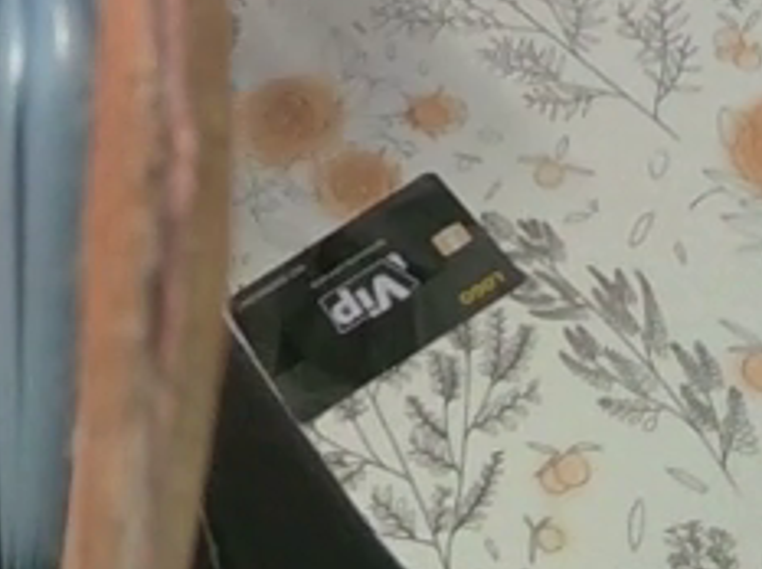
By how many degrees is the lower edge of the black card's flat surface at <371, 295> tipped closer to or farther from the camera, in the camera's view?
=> Closer by 30°.
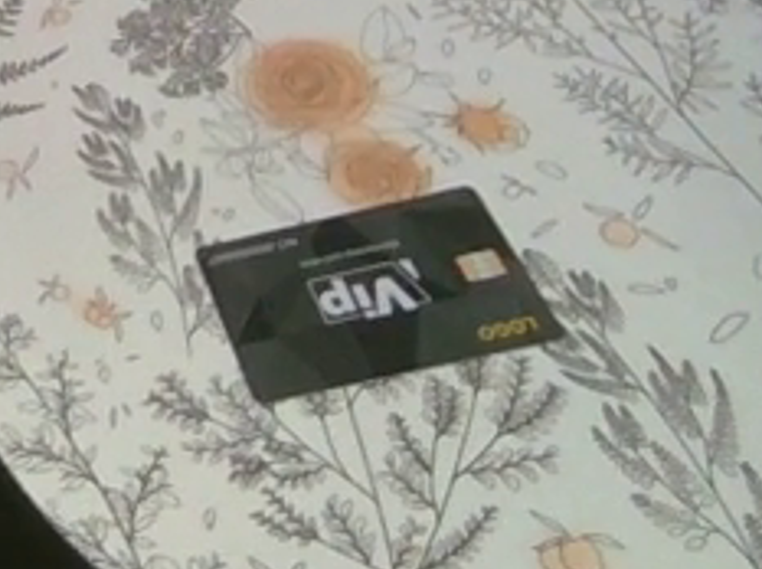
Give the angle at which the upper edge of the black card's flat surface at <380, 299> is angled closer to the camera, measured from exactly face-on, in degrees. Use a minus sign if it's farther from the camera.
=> -33
